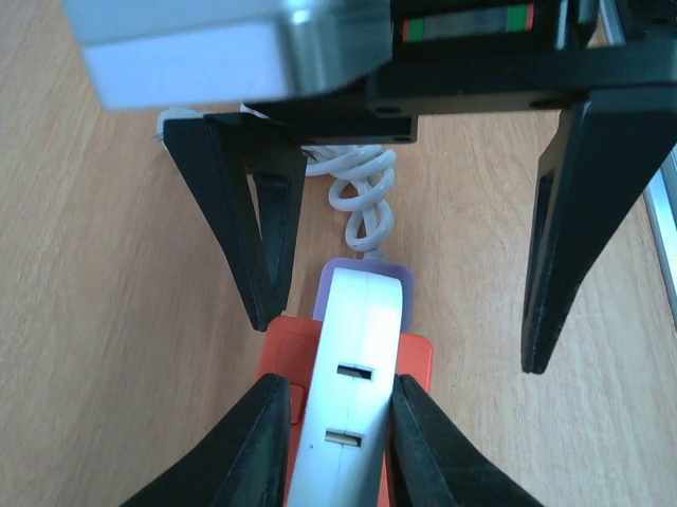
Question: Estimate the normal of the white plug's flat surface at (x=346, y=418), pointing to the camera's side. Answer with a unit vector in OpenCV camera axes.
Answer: [0.03, -0.42, -0.91]

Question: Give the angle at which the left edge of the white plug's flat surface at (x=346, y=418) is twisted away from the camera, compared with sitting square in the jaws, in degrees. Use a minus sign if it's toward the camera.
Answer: -2

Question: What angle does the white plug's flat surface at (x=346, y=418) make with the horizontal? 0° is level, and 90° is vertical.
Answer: 8°

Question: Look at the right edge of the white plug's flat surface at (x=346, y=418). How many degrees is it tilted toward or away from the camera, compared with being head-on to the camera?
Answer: 3° away

